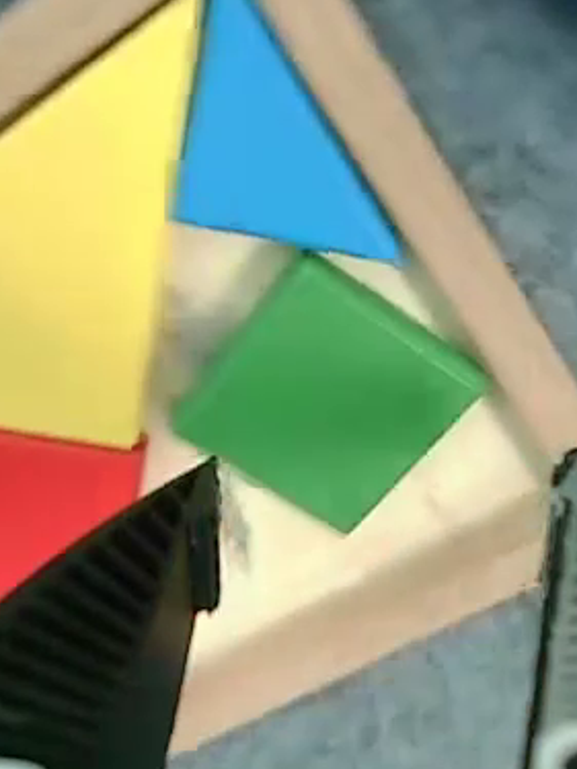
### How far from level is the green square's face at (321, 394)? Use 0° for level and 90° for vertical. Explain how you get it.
Normal (right, down, forward): [-0.03, 0.44, -0.90]
Up: [-0.01, 0.46, -0.89]
Result: 1 degree

